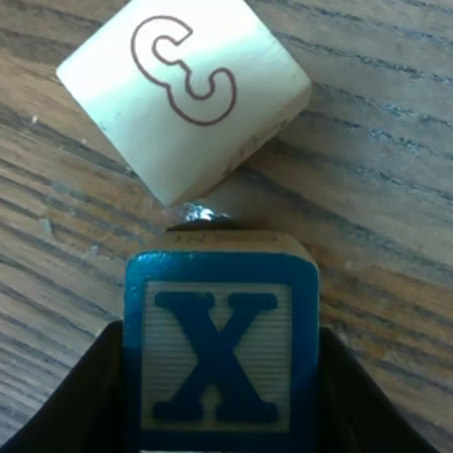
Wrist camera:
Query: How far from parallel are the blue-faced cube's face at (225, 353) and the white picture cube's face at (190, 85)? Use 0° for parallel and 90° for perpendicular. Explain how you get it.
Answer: Normal (right, down, forward): x=0.00, y=0.05, z=-1.00
Other normal: x=-0.10, y=0.11, z=-0.99
Result: 7 degrees.
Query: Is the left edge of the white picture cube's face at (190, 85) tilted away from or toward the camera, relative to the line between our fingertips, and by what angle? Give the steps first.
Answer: Normal (right, down, forward): x=-0.10, y=0.11, z=-0.99
Line between the fingertips: x=1.00, y=0.01, z=-0.02
Result: Away from the camera by 4 degrees.
